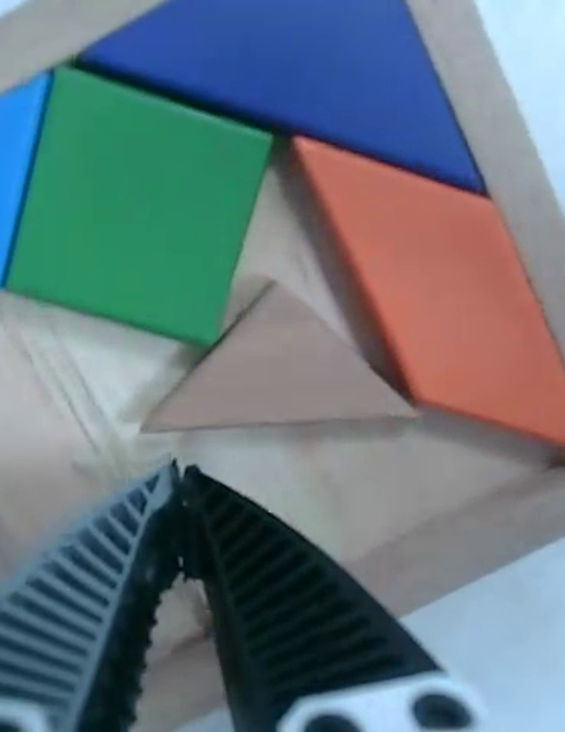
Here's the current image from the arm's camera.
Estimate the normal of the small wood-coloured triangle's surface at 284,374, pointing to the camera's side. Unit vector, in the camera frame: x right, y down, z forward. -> [0.12, 0.06, -0.99]
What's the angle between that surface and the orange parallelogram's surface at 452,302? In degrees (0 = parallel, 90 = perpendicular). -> 7 deg
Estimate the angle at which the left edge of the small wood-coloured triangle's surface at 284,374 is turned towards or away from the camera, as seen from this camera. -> 7 deg towards the camera
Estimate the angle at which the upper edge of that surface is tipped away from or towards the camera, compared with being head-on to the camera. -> 4 deg towards the camera
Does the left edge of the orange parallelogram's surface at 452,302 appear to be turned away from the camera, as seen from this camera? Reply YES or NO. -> NO
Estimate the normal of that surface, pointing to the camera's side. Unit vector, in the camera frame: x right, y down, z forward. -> [0.16, 0.18, -0.97]
